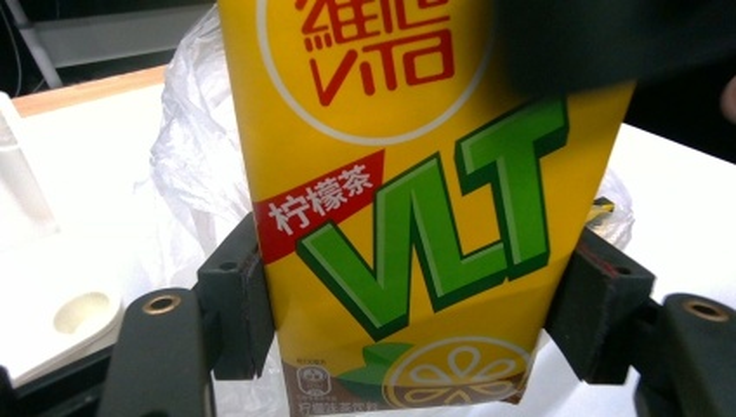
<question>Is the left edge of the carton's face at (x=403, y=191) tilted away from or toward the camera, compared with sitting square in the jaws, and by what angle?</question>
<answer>1° toward the camera</answer>
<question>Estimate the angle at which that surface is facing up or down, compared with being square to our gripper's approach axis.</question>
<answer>9° down</answer>
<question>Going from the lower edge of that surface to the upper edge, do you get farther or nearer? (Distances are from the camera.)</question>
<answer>Nearer</answer>
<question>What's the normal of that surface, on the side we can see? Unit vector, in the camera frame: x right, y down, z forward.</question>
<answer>[0.02, 0.45, -0.89]</answer>
